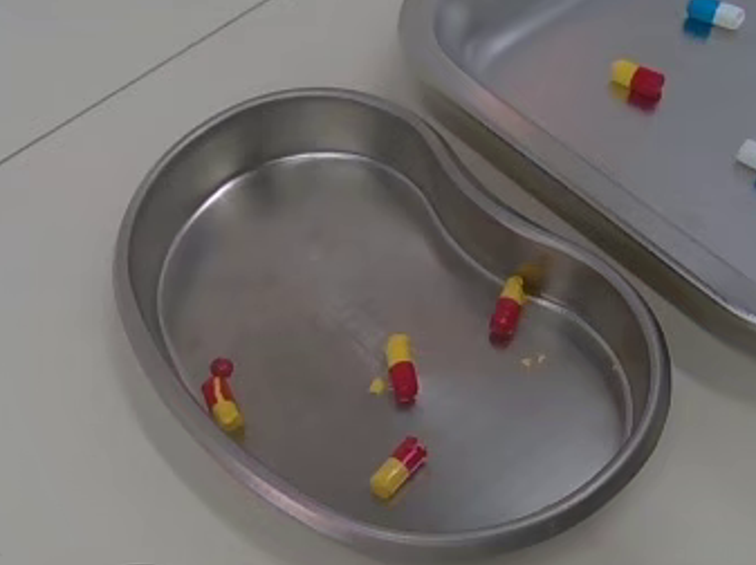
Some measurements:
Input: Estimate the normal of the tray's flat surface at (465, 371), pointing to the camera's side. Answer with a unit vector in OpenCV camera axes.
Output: [-0.09, -0.63, -0.77]
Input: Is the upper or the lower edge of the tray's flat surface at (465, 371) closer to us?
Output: lower
